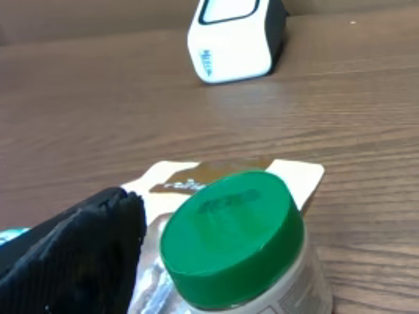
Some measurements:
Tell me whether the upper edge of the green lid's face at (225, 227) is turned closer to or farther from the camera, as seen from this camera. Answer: farther
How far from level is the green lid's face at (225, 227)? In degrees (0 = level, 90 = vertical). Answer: 3 degrees
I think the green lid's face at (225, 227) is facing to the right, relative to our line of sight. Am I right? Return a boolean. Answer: false
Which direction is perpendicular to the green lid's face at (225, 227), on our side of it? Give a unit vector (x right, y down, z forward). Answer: x=-0.34, y=-0.75, z=-0.56
